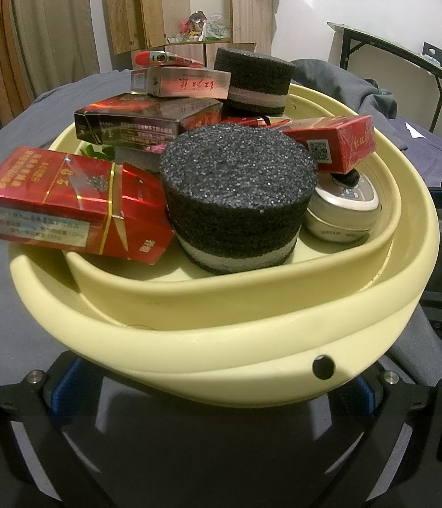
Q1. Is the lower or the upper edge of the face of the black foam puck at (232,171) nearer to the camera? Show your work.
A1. Normal (right, down, forward): (0.05, -0.51, -0.86)
Result: Lower.

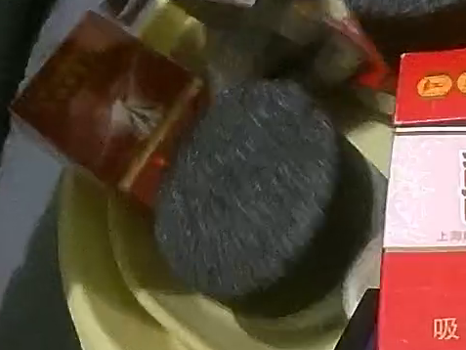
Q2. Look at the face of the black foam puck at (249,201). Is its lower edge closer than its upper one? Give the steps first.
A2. Normal (right, down, forward): (-0.63, -0.45, -0.63)
Result: Yes.

